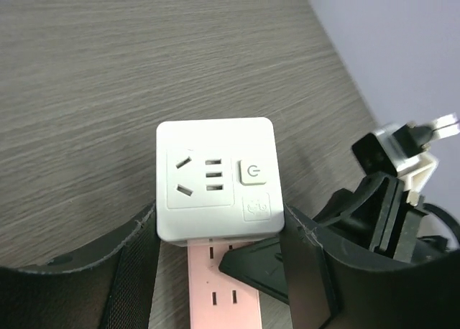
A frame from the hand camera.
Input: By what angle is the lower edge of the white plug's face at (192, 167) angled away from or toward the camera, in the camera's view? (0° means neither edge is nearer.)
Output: Toward by 18°
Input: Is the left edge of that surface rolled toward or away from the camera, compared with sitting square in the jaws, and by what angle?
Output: Toward by 2°
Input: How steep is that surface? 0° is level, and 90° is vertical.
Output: 27°
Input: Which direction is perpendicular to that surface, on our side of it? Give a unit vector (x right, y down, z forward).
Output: (0.05, -0.31, -0.95)
